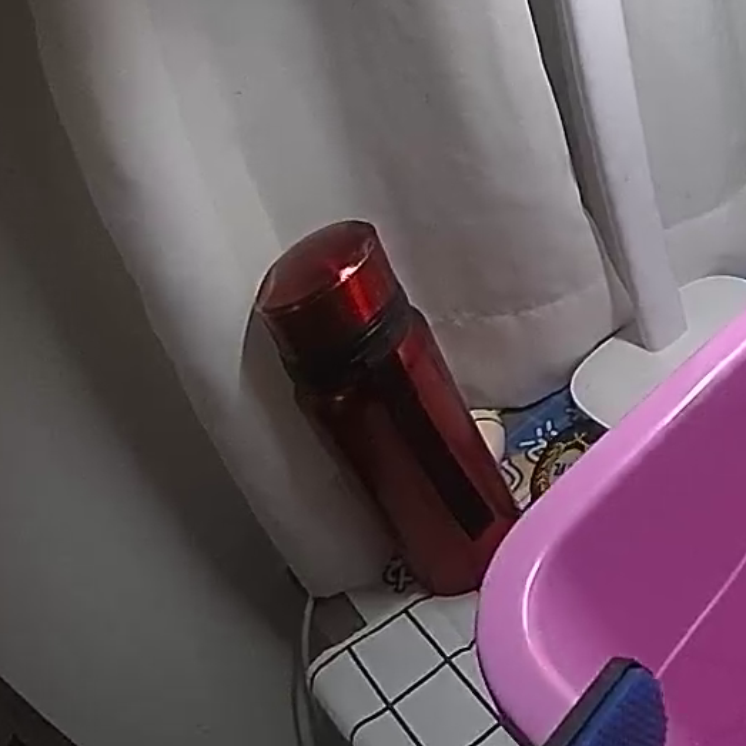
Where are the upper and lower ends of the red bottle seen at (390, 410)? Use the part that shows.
(308, 235) and (487, 578)
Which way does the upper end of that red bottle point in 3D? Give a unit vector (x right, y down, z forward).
(-0.45, -0.80, -0.41)
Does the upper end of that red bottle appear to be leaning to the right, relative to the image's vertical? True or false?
False.
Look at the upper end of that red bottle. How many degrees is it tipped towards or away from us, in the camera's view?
Towards by 28°.
